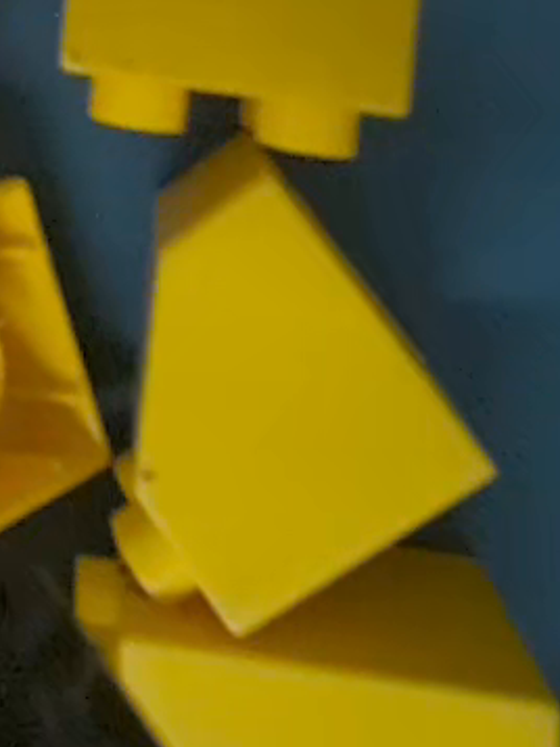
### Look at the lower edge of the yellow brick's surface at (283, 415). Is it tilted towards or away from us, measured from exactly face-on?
away

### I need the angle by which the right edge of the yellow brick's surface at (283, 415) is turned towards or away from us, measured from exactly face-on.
3 degrees away

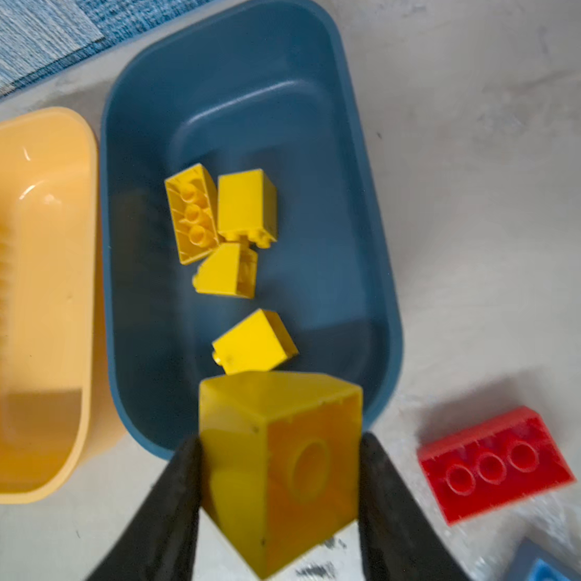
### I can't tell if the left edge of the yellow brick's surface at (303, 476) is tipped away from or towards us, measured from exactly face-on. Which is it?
towards

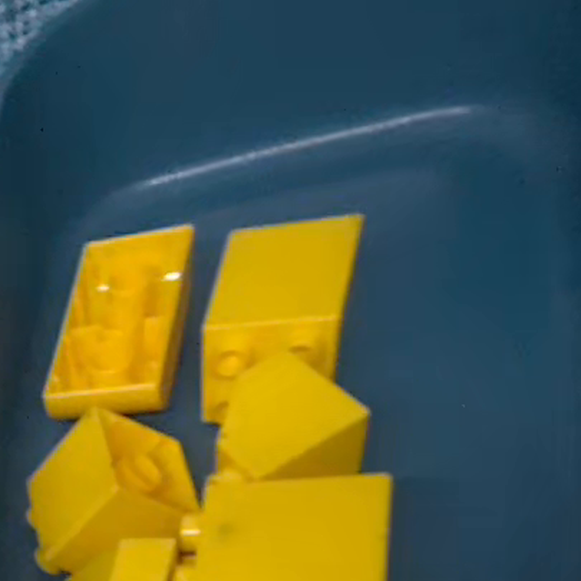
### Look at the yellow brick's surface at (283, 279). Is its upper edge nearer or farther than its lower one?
farther

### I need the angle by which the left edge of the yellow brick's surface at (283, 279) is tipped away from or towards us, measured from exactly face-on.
4 degrees away

